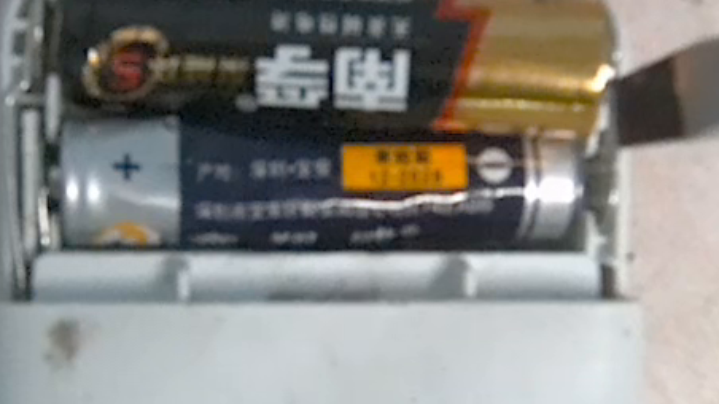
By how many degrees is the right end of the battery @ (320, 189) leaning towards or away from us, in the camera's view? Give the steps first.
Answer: Ends: right (582, 205); left (58, 174)
Axis, left to right (right, down, forward): (0.99, 0.06, 0.13)
Result: away by 6 degrees
